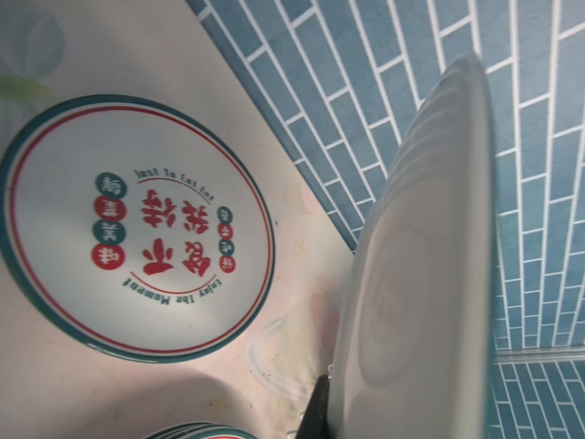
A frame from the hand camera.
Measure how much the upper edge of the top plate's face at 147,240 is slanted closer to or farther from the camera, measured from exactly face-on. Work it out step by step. Normal (right, down, forward): x=0.78, y=-0.26, z=-0.57
Result: Farther by 14 degrees
